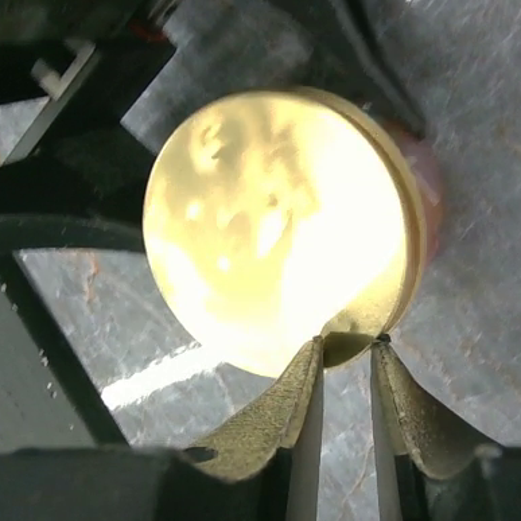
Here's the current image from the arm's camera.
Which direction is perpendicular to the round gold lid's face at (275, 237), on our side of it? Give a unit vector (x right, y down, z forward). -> [-0.45, 0.22, -0.86]
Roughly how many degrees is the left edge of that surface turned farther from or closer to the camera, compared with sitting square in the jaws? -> farther by 17°
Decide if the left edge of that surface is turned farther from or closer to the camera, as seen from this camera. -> farther
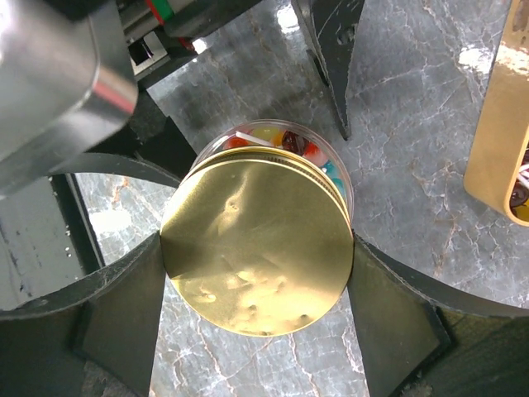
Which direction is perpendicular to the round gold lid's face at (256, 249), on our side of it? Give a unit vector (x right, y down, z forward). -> [-0.11, 0.30, -0.95]
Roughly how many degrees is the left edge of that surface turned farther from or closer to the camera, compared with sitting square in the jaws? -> farther by 7°
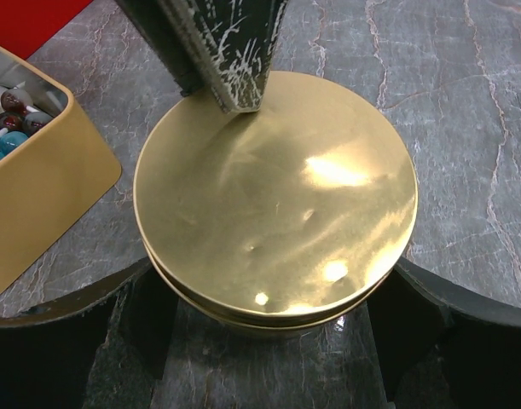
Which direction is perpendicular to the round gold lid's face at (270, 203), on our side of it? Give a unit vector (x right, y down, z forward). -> [-0.03, -0.44, -0.90]
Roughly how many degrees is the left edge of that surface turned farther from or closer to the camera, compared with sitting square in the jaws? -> closer by 1°
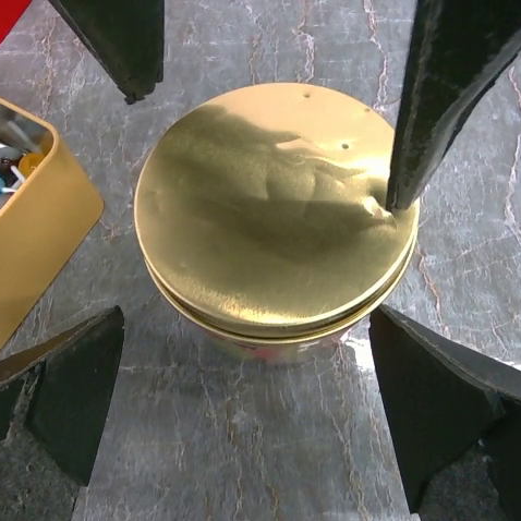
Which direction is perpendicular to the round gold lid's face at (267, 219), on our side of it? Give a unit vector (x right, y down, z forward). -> [-0.07, -0.35, -0.94]
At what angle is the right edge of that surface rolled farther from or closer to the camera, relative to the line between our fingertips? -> closer by 5°
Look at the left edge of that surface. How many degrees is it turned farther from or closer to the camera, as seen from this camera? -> farther by 3°
